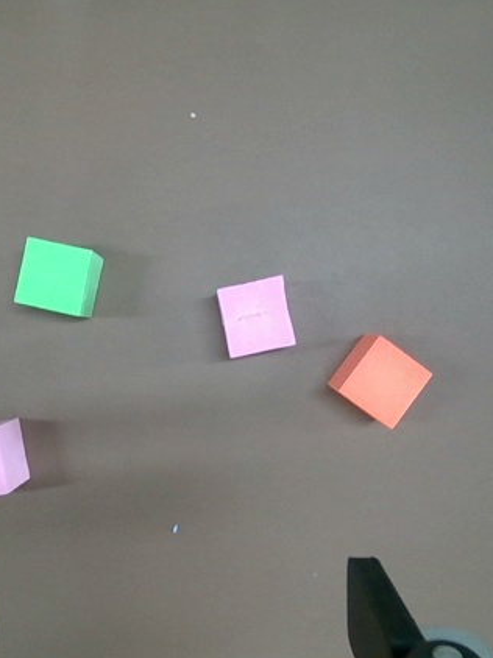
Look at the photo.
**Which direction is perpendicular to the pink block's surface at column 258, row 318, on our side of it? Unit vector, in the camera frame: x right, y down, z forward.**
(0.02, -0.01, -1.00)

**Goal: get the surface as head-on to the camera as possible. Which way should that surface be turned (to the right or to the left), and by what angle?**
Turn it 2 deg left.

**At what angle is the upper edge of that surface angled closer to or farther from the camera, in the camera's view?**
1 deg farther.

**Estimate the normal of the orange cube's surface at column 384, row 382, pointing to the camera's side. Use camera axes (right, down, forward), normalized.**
(0.00, -0.02, -1.00)

